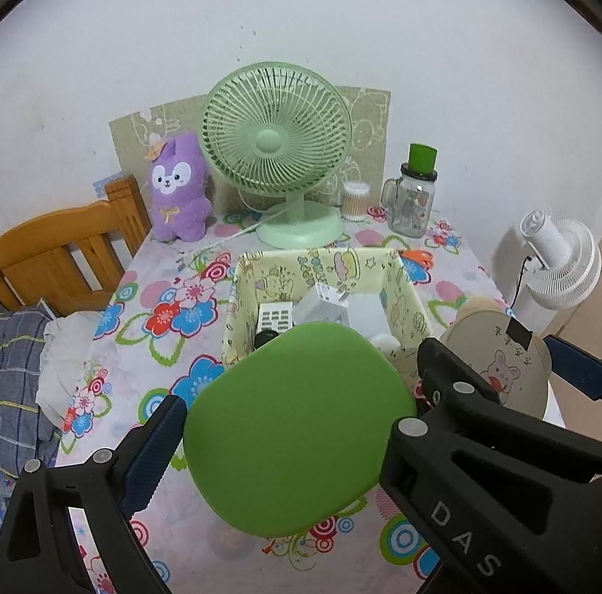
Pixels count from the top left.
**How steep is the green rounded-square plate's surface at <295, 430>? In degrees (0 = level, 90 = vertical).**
15°

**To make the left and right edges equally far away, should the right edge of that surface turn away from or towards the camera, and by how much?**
turn it 6° away from the camera

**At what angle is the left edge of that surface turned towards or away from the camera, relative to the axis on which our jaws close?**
8° away

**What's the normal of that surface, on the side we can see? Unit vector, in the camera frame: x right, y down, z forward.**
(-0.10, -0.51, -0.85)

